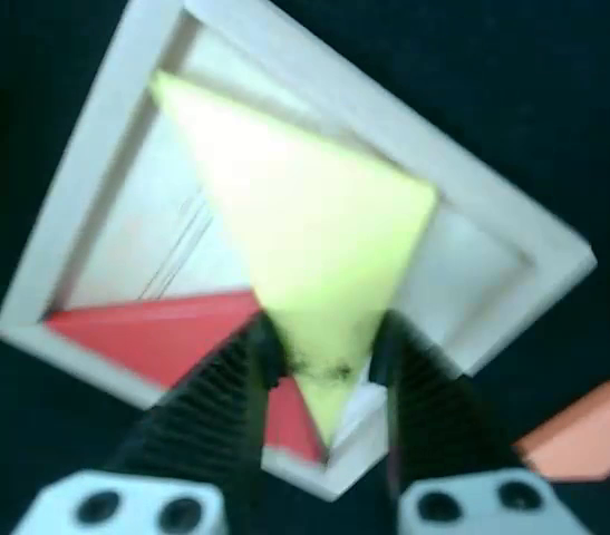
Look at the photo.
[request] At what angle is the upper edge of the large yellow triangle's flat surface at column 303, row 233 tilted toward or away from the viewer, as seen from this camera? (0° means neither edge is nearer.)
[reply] toward the viewer by 26°
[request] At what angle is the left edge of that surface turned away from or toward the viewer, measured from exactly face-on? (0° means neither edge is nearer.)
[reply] away from the viewer by 8°
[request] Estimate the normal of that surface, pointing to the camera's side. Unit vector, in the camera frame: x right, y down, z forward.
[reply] (-0.12, 0.49, -0.86)
